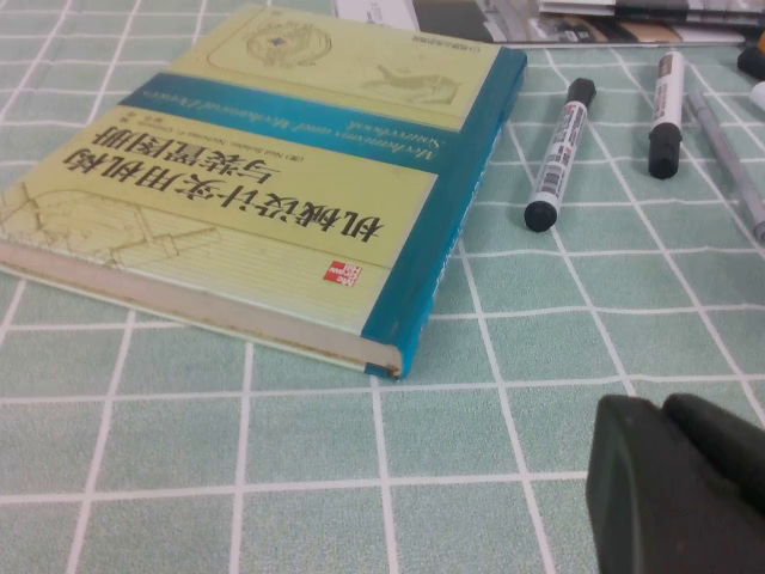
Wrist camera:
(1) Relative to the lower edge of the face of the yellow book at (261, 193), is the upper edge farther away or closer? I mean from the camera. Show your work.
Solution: Normal (right, down, forward): x=0.05, y=-0.74, z=-0.68
Result: Farther away
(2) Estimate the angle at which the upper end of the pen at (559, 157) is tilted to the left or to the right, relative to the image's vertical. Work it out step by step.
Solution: Ends: upper (586, 78); lower (535, 231)
Result: Right by 18 degrees
